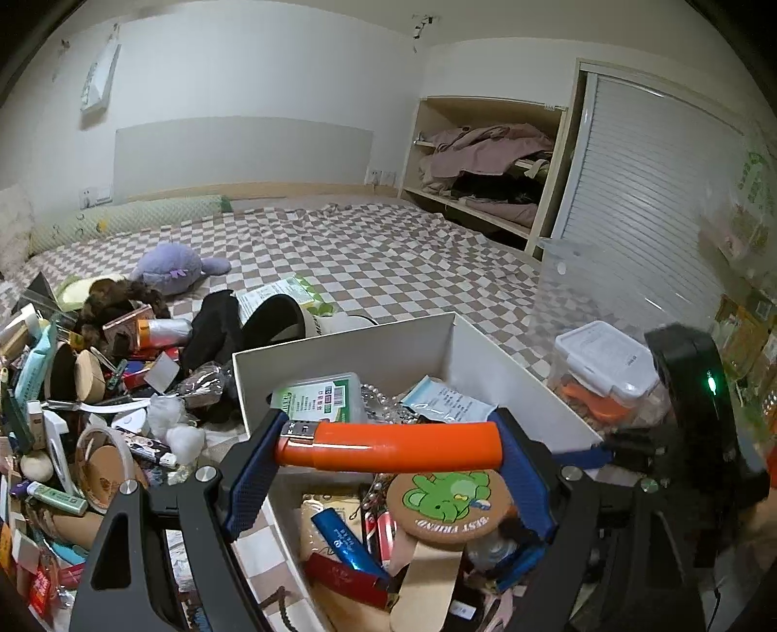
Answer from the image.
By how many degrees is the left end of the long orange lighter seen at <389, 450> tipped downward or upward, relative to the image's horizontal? 0 degrees
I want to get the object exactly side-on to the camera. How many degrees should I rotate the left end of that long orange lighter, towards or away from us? 0 degrees
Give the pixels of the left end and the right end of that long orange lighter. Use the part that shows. <275, 444> and <503, 445>
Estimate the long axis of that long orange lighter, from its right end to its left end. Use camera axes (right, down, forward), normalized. x=-1.00, y=0.00, z=0.01
